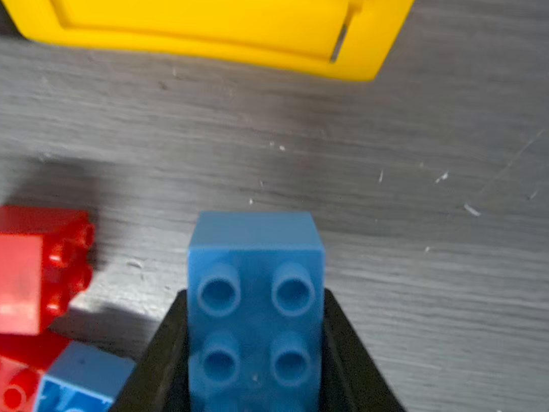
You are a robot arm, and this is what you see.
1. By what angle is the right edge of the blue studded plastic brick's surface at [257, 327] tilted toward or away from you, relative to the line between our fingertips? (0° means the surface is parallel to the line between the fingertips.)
0 degrees
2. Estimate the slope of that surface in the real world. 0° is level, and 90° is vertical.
1 degree
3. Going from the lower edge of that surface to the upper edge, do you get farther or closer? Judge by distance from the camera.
Closer
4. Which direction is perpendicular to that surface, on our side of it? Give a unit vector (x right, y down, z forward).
x=0.03, y=0.24, z=-0.97
